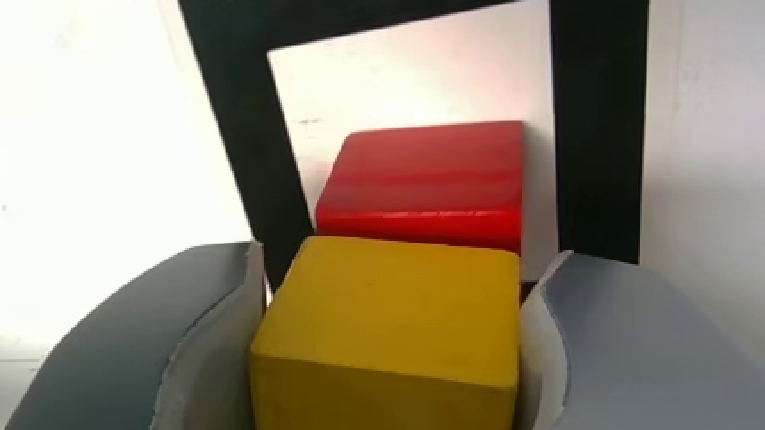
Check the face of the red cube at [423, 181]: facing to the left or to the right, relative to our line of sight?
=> To the left.
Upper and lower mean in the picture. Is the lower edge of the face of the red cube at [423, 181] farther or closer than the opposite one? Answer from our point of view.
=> Closer.
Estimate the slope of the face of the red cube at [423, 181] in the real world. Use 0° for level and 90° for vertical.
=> 89°.
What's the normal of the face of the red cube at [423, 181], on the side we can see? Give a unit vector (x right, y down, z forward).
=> x=-0.10, y=-0.86, z=-0.50
